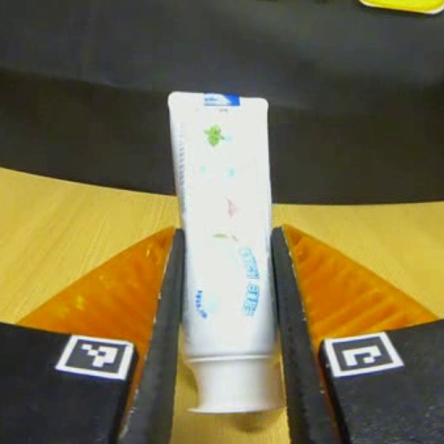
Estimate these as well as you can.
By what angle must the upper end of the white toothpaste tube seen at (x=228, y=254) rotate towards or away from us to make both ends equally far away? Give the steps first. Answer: Ends: upper (x=227, y=91); lower (x=229, y=412)
Axis, lower to upper (right, down, forward): x=0.00, y=-0.98, z=0.19
Result: turn it 7 deg towards us
